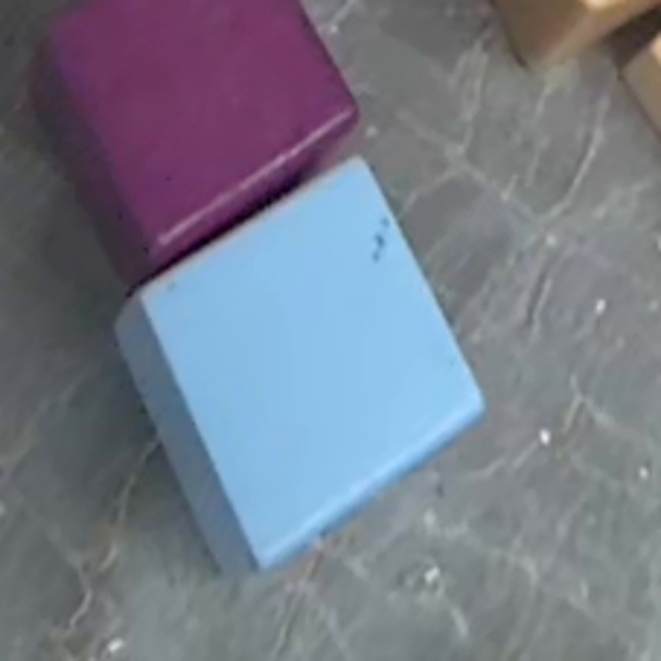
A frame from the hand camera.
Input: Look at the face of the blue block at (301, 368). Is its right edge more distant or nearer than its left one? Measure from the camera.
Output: more distant
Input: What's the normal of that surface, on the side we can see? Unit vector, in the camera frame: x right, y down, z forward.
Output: x=0.19, y=-0.11, z=-0.98
